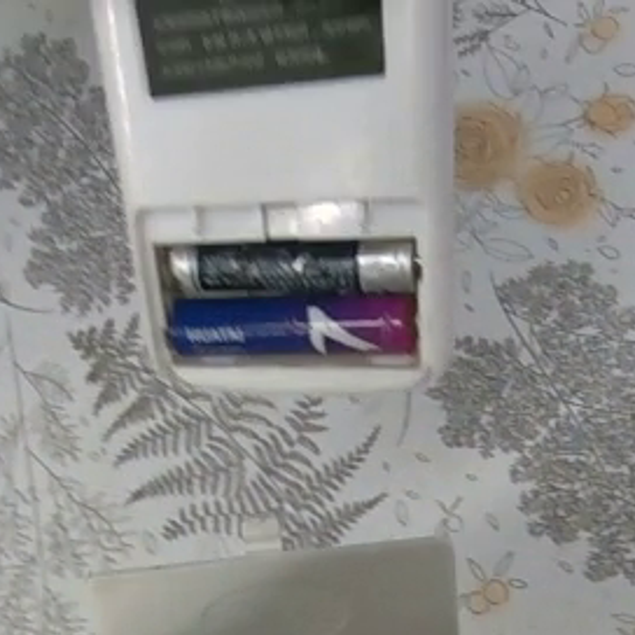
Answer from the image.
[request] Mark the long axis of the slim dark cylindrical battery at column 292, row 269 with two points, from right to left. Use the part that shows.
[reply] column 416, row 264 and column 169, row 274
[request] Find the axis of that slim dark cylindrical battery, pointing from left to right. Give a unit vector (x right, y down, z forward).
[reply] (0.97, -0.03, -0.23)
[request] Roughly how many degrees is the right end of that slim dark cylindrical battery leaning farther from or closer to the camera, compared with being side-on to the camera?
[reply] closer by 15 deg
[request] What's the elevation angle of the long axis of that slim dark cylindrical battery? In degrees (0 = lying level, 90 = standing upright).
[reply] 3 deg
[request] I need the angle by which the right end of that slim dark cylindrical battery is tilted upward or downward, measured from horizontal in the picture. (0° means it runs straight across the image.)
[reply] up by 2 deg
